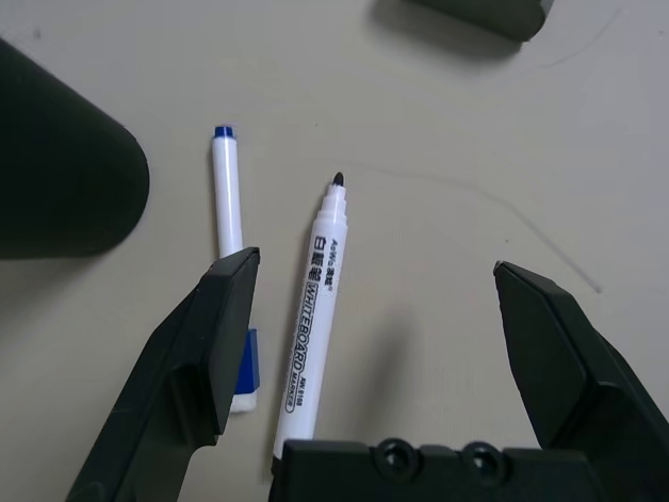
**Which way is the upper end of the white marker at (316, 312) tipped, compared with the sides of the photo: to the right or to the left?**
to the right

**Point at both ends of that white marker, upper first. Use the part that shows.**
(340, 173) and (290, 465)

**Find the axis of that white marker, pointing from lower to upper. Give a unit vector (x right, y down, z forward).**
x=0.17, y=-0.98, z=0.06

